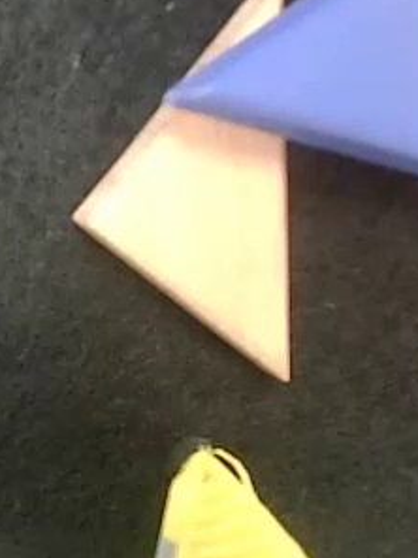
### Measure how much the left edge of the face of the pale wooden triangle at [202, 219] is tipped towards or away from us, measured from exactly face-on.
20 deg towards us

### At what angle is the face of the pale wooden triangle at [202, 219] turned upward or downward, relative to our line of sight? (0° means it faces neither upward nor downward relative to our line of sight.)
6 deg downward

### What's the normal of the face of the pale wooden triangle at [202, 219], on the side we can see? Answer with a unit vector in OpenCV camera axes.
[0.35, 0.17, -0.92]

